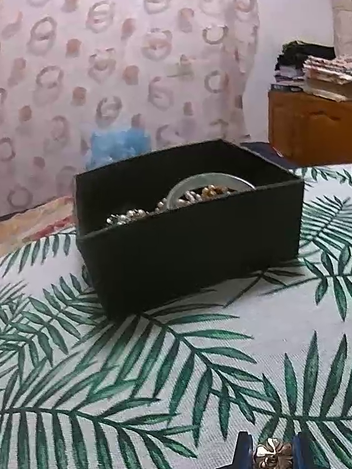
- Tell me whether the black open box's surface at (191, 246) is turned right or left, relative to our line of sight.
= Right
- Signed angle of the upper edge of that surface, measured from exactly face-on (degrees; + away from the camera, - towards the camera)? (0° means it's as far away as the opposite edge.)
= -29
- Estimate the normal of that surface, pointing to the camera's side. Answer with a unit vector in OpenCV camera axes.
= x=0.30, y=0.43, z=-0.85
